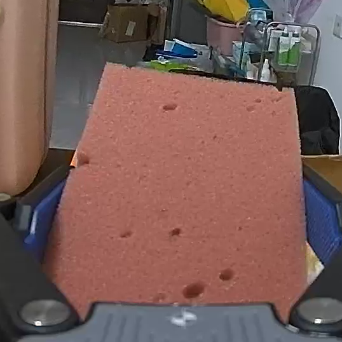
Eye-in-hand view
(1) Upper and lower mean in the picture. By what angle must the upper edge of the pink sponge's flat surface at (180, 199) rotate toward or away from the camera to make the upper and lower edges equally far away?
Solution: turn it 31° toward the camera
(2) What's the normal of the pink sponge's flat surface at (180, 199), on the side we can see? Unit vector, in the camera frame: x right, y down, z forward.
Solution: (0.06, -0.57, -0.82)
